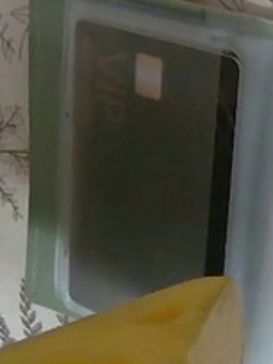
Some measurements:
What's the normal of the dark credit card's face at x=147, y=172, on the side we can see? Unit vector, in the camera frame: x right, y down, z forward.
[-0.68, 0.30, -0.67]

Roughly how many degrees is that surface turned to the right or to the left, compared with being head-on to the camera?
left by 44 degrees

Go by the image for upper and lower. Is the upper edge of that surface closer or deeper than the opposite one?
closer

